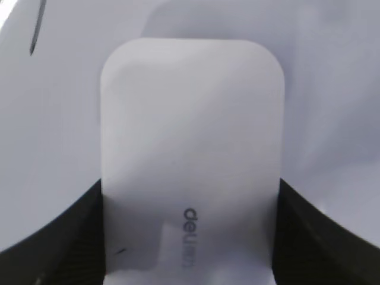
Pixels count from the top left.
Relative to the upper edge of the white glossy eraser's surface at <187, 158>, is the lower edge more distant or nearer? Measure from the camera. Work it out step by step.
Normal (right, down, forward): [-0.02, 0.17, -0.99]
Result: more distant

